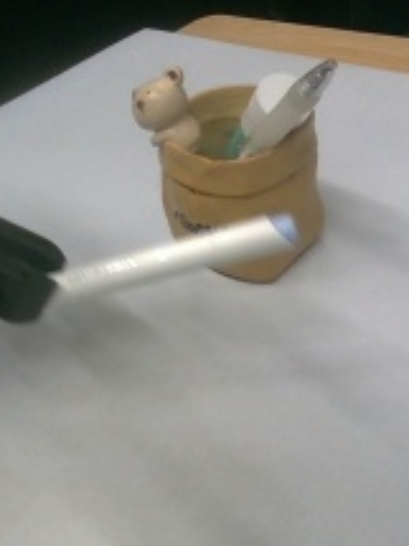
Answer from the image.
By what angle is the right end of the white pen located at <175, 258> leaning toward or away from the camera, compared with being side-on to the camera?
Toward the camera by 15°
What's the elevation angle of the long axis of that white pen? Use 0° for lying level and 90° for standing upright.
7°
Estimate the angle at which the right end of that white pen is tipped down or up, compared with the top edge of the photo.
Up by 14°
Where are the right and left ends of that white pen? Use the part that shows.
<296, 227> and <55, 288>
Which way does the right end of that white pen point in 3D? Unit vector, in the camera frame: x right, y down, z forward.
[0.95, -0.23, -0.20]
